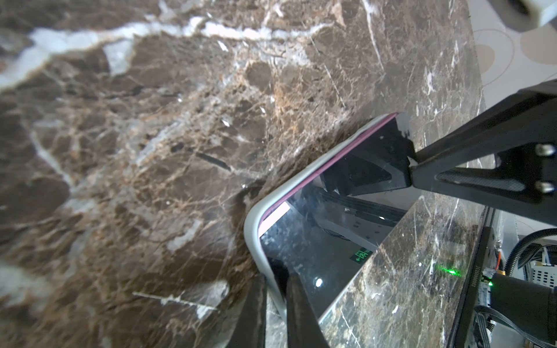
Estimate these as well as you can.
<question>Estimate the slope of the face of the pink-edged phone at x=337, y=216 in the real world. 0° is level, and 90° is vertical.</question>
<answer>2°</answer>
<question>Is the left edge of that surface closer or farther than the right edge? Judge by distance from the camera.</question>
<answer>closer</answer>
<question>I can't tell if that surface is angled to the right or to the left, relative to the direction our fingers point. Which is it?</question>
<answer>to the right</answer>
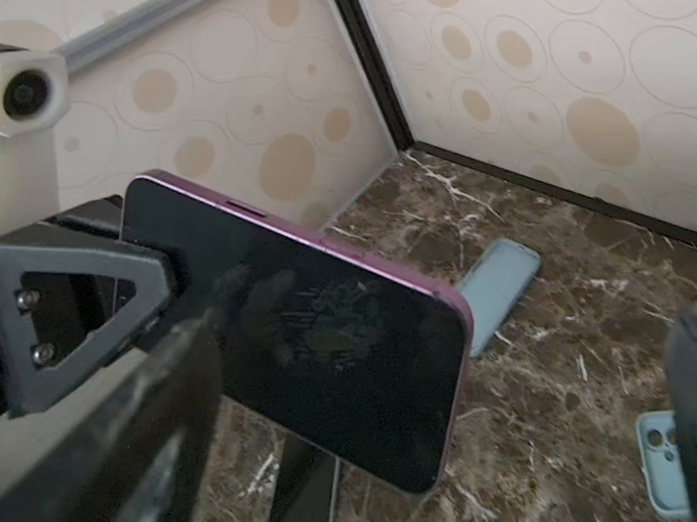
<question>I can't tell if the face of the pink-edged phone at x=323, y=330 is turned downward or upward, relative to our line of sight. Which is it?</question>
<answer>downward</answer>
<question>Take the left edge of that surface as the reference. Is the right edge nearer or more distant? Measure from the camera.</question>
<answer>nearer</answer>
